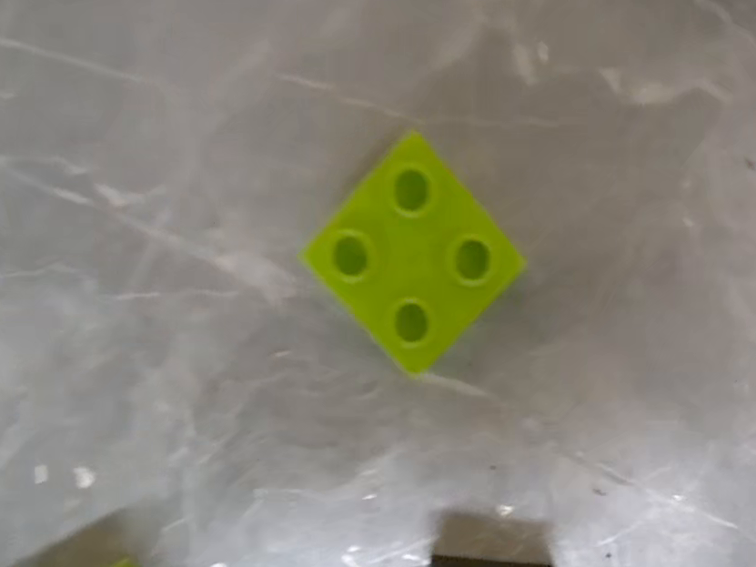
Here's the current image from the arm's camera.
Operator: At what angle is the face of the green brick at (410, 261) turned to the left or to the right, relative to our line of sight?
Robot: To the left by 6 degrees.
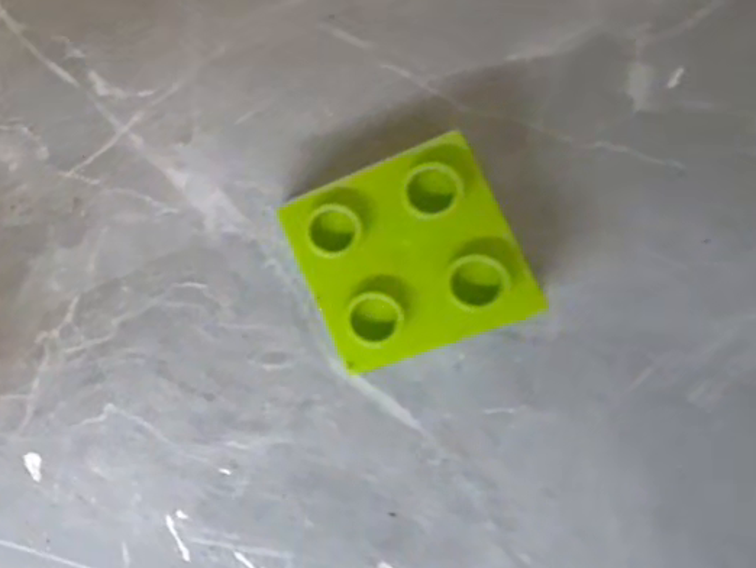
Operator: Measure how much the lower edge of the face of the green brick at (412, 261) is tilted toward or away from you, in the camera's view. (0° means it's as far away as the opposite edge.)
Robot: 0 degrees.
